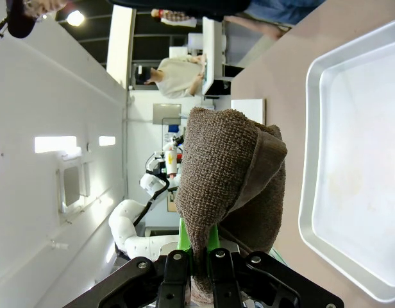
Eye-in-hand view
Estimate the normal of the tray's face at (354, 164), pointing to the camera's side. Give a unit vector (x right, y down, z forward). x=-0.99, y=-0.01, z=-0.11
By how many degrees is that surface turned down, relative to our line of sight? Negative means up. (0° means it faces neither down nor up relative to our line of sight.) 0
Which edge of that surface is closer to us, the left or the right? the right edge
